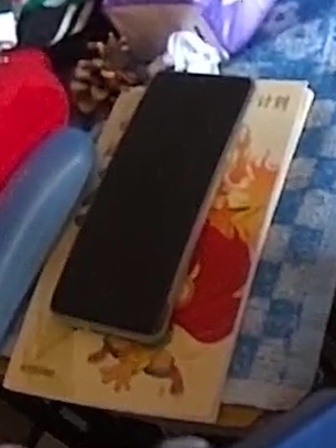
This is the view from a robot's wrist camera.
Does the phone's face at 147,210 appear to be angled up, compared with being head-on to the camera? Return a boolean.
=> True
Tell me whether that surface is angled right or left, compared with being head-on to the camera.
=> Left
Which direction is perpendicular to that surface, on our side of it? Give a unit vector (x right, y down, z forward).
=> x=-0.39, y=-0.51, z=-0.76
